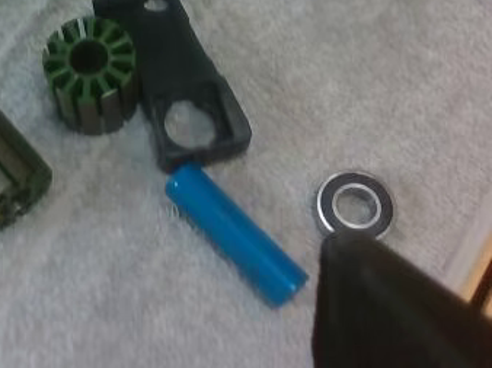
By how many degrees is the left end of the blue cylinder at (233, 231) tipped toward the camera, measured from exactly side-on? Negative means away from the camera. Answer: -7
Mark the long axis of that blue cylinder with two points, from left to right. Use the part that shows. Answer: (174, 173) and (296, 293)
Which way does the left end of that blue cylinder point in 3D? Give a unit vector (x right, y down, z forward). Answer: (-0.71, -0.69, 0.15)
